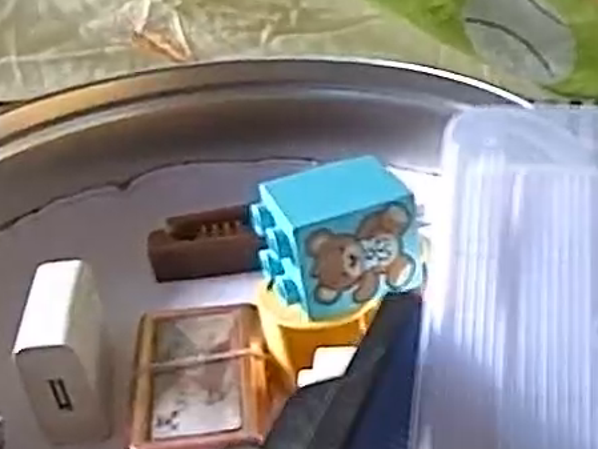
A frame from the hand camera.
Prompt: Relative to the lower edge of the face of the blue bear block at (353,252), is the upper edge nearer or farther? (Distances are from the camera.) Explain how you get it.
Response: Normal (right, down, forward): [0.31, 0.37, -0.87]
Result: nearer

